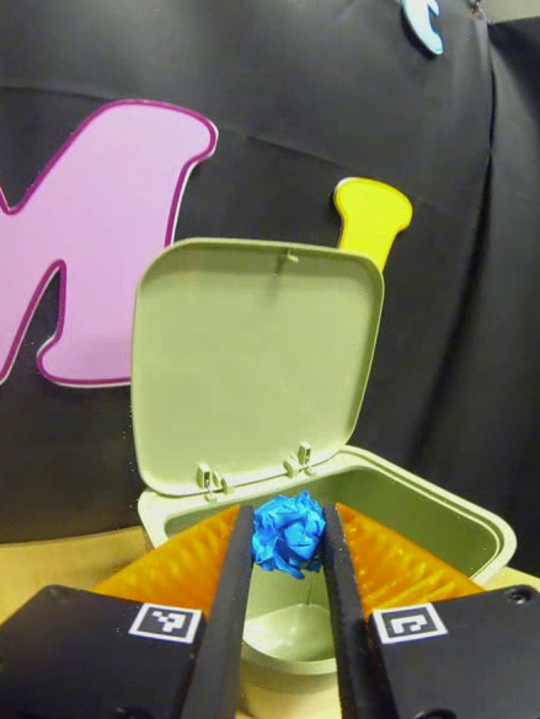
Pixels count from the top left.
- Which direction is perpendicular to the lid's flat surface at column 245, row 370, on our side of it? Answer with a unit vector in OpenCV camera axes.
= [0.49, 0.37, -0.79]
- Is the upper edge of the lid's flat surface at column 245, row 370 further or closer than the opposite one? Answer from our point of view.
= Closer
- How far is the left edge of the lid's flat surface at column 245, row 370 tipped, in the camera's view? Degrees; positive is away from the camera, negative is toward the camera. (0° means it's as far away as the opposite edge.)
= -29
